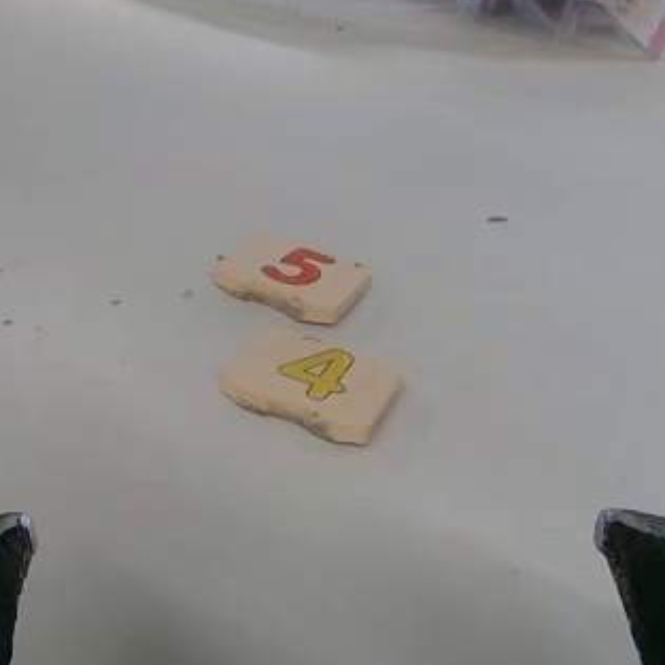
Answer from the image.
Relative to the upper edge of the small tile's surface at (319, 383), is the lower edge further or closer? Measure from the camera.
Closer.
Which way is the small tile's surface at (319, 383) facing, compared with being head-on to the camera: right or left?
Right.
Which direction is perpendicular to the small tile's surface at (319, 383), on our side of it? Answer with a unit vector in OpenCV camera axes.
(0.14, -0.82, -0.56)
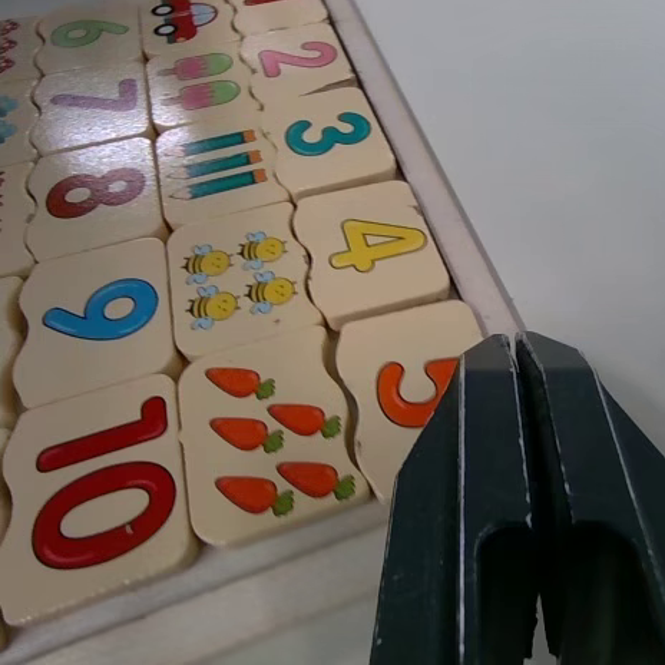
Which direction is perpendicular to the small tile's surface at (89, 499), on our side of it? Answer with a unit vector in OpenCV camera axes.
(-0.18, -0.53, -0.83)
